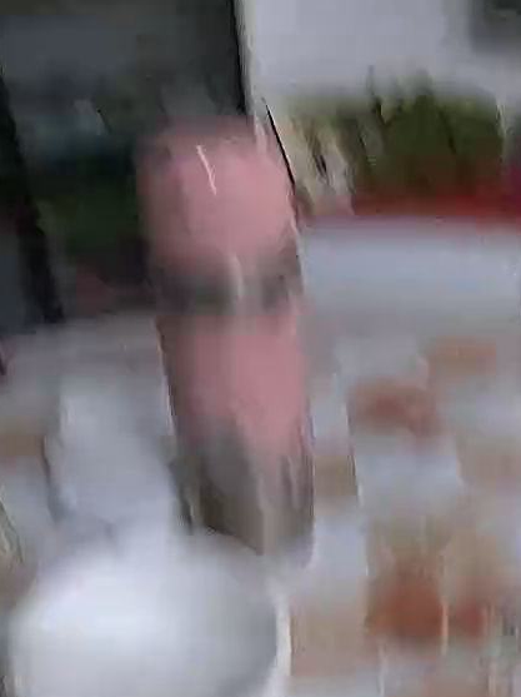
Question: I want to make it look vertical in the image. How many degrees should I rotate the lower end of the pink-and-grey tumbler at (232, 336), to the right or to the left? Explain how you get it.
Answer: Ends: lower (245, 558); upper (218, 120)
Result: turn it to the left by 4°

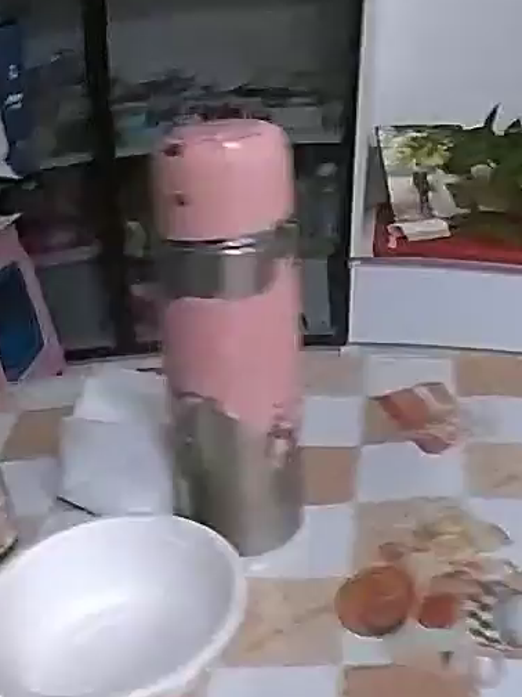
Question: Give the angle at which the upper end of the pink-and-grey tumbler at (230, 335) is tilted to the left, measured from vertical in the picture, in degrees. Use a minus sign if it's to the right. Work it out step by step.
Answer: Ends: upper (226, 119); lower (242, 556)
Result: 2

